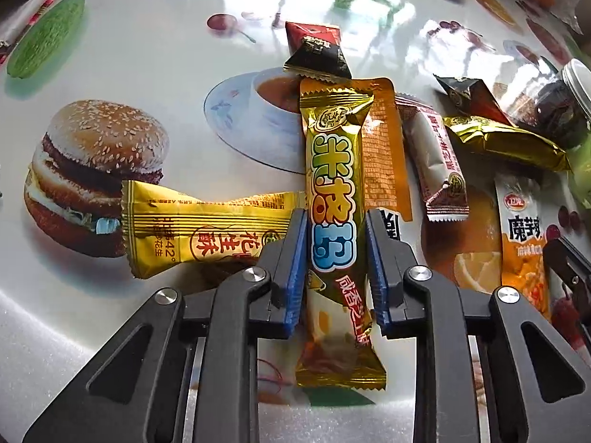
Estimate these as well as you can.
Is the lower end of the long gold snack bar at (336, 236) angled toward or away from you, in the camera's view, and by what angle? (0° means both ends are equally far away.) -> Toward by 11 degrees
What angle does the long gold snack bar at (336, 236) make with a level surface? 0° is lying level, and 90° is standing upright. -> 2 degrees
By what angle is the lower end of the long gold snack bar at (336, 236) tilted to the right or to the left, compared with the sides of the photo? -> Right by 1 degree
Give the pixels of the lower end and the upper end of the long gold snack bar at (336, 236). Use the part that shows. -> (338, 390) and (334, 78)
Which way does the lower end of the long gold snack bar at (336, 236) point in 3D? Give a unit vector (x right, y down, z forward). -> (-0.03, 0.98, -0.19)
